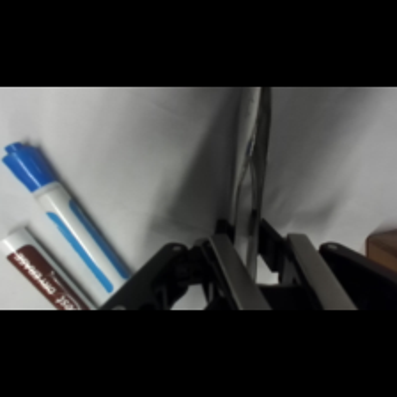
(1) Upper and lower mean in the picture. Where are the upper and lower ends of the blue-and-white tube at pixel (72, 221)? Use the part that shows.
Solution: (14, 144) and (121, 286)
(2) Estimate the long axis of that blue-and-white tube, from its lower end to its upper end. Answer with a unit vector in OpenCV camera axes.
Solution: (-0.48, -0.85, -0.22)
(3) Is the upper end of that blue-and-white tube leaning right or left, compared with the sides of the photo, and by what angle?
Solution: 37° left
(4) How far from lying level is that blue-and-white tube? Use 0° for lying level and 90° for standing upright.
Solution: 2°
